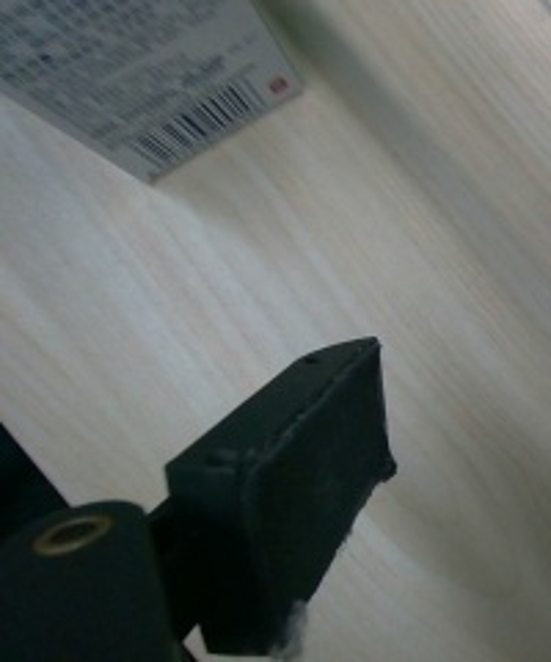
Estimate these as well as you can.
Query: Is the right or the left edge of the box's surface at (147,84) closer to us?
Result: the left edge
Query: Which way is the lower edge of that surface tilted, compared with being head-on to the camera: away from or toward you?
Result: away from me
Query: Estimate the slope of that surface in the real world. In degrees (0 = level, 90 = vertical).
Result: 89°
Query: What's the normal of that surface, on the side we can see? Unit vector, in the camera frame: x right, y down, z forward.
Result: [0.52, 0.79, -0.31]
